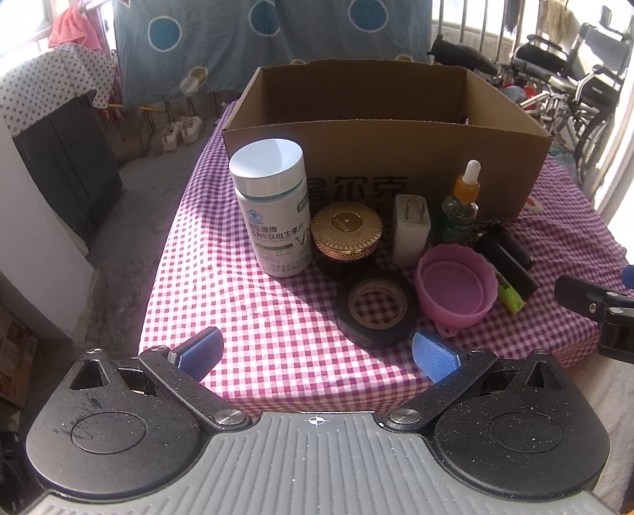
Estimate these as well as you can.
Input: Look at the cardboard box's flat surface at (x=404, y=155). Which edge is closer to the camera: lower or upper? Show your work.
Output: Normal (right, down, forward): x=0.02, y=0.79, z=-0.62
Result: upper
